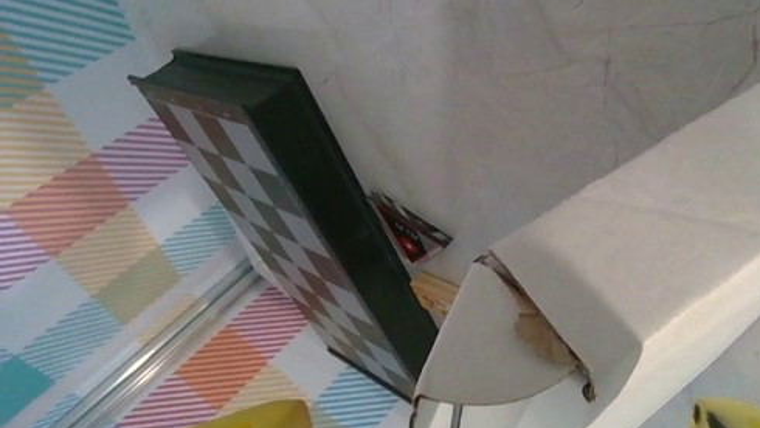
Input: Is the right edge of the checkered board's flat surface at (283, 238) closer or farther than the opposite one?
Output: Closer.
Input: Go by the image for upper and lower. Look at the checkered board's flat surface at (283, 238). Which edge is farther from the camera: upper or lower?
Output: The lower edge.
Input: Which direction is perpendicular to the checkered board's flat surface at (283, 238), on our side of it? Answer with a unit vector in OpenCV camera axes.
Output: [-0.67, 0.64, -0.37]
